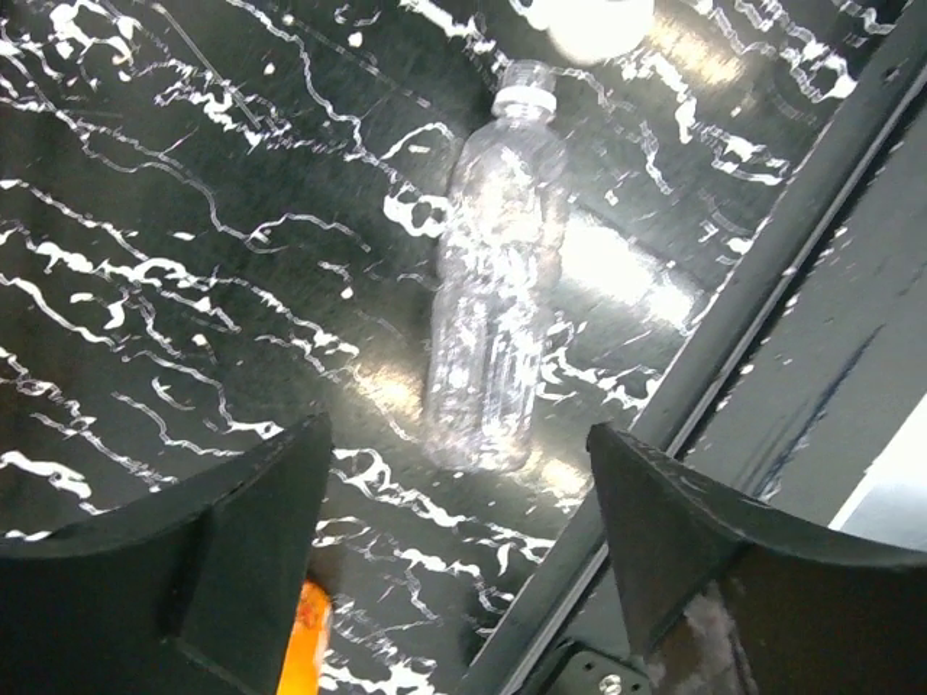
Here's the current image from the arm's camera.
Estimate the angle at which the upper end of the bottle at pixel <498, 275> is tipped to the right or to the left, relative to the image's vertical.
8 degrees to the right
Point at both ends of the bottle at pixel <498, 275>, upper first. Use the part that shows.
<526, 60> and <472, 472>
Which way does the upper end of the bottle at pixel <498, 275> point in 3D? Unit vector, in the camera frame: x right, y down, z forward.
[0.13, -0.99, 0.01]
